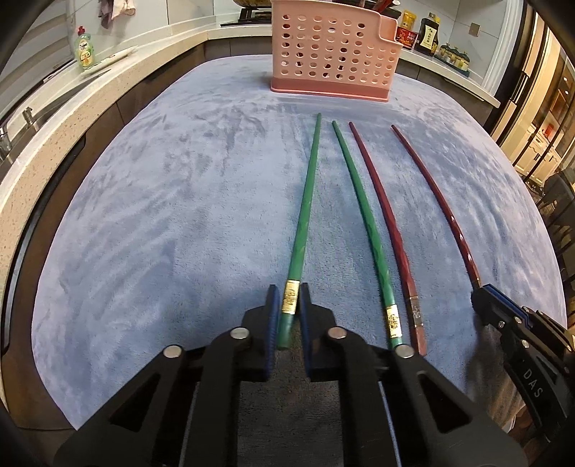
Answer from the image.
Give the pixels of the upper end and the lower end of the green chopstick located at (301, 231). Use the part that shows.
(319, 113) and (281, 349)
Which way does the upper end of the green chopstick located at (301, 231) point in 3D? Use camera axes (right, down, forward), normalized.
x=0.17, y=-0.83, z=0.53
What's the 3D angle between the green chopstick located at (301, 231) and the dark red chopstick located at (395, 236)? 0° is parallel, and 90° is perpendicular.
11°
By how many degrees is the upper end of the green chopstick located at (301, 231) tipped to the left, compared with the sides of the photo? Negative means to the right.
-9
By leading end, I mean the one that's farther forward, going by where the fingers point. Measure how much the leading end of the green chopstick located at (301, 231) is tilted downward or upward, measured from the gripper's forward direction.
upward by 42°
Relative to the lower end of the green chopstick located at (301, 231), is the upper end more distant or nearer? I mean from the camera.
more distant
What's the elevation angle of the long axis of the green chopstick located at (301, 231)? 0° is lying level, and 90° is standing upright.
1°
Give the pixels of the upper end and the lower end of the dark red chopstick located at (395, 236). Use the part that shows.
(349, 122) and (420, 356)
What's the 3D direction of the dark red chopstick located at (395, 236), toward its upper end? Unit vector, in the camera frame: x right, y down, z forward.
x=-0.03, y=-0.85, z=0.53
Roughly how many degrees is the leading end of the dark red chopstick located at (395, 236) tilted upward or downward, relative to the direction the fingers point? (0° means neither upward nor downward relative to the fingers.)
upward by 42°
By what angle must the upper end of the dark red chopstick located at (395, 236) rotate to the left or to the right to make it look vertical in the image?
turn it to the right by 17°
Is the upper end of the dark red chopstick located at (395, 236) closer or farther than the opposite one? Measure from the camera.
farther
